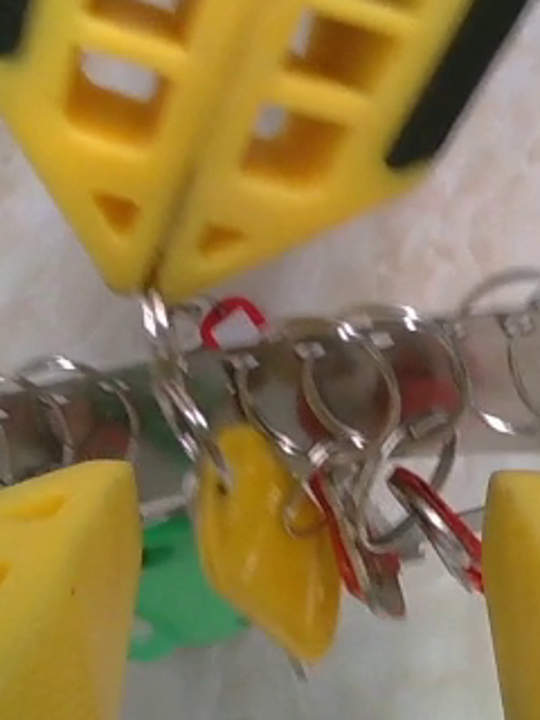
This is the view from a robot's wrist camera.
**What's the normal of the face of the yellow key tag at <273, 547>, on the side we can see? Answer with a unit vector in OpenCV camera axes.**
(0.61, -0.03, -0.79)

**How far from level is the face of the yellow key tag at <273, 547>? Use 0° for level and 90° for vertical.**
65 degrees.

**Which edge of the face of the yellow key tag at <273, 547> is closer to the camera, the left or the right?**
The left edge.

